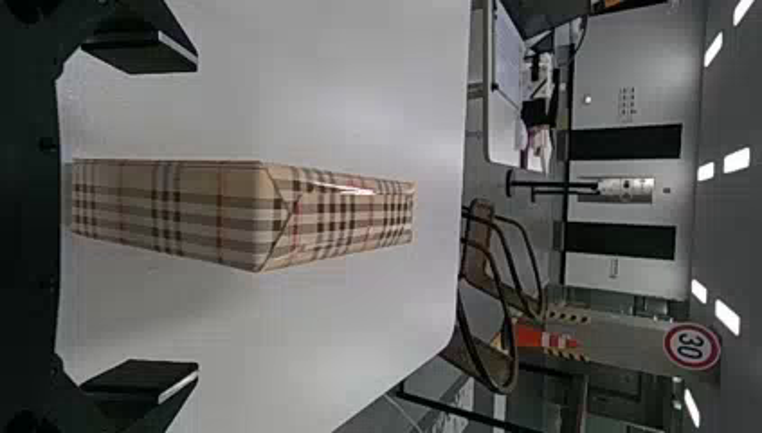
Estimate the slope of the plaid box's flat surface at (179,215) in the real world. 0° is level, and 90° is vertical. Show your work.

Normal (right, down, forward): [-0.48, 0.04, -0.88]
Up: [0.87, 0.06, -0.49]
Result: 89°

